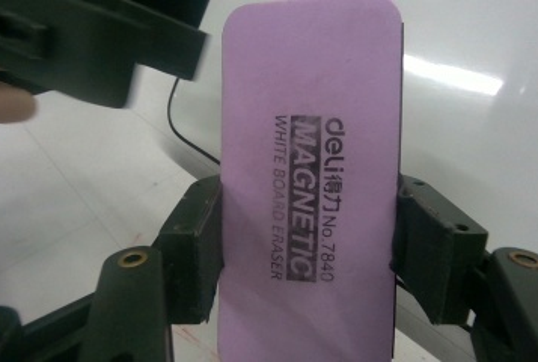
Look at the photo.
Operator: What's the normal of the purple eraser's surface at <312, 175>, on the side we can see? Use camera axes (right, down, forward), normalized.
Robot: x=-0.15, y=0.11, z=-0.98
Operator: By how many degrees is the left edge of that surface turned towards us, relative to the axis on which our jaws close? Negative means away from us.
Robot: -8
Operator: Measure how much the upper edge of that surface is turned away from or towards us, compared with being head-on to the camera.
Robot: 6° towards.
